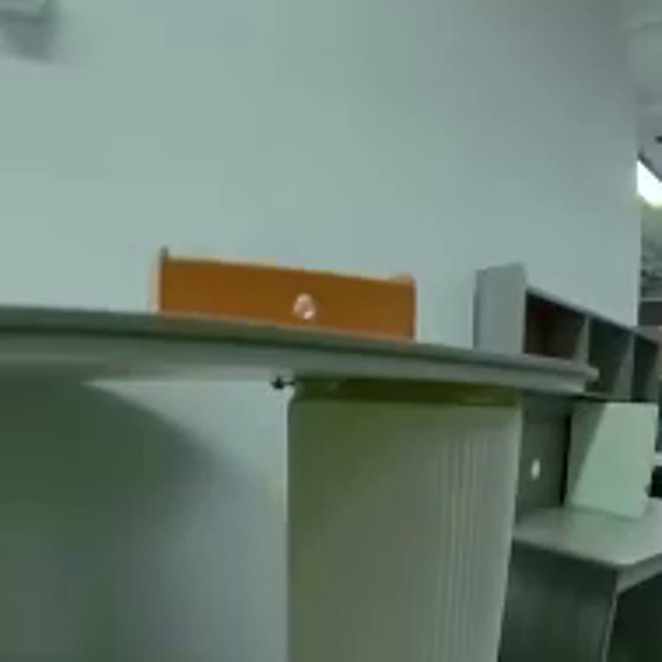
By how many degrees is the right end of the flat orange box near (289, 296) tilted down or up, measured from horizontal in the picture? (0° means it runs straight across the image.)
Down by 6 degrees.
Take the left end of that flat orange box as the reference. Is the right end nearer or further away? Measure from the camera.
Further away.
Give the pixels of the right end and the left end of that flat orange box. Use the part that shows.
(419, 313) and (156, 285)
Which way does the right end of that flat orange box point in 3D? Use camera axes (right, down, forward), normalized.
(0.90, 0.09, 0.42)
